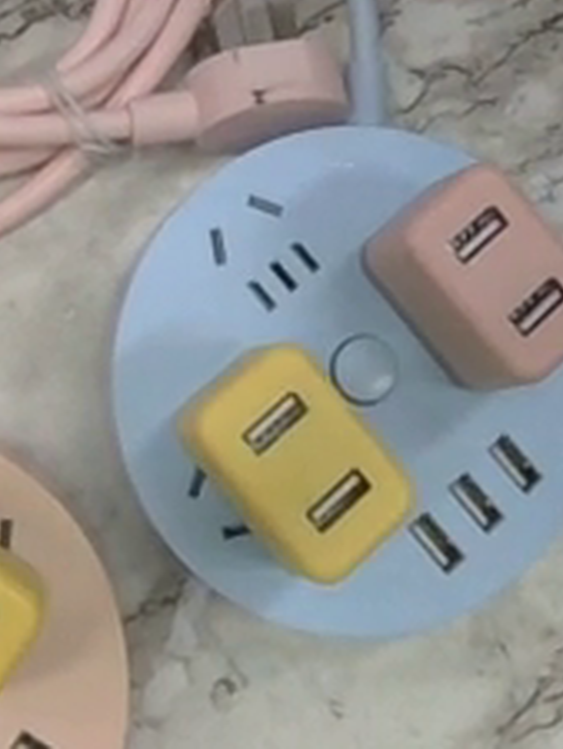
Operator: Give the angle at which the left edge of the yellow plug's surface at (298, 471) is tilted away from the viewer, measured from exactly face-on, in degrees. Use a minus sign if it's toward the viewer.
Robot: -10
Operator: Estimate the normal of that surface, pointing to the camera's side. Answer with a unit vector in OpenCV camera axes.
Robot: [0.16, -0.03, -0.99]
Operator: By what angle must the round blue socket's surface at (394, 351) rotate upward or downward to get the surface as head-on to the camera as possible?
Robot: Turn it downward by 3°.
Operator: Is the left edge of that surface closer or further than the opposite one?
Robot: Closer.
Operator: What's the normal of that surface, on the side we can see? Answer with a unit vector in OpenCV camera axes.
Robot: [0.14, -0.03, -0.99]
